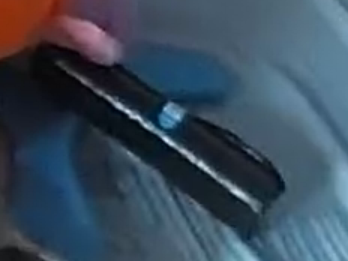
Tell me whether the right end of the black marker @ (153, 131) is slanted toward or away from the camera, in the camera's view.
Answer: toward the camera
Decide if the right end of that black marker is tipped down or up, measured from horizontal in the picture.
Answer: down
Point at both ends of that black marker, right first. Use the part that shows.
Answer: (272, 216) and (29, 53)
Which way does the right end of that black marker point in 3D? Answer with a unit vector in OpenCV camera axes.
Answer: x=0.86, y=0.50, z=-0.13
